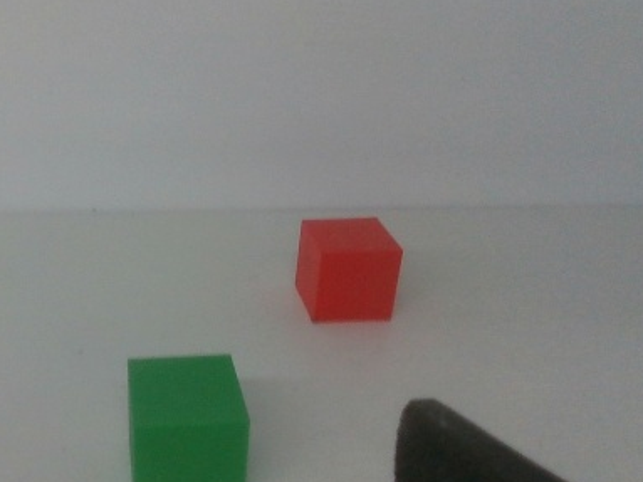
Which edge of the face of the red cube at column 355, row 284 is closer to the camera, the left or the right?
left
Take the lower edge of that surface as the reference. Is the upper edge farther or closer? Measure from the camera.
closer
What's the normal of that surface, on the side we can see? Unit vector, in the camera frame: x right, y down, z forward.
x=0.22, y=0.56, z=-0.80
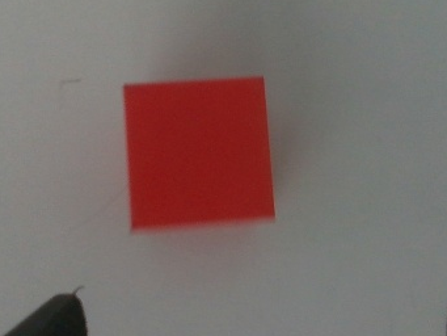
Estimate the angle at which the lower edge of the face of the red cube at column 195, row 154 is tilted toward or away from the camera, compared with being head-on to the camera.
toward by 5°
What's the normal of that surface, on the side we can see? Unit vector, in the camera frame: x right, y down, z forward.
x=0.11, y=-0.07, z=-0.99
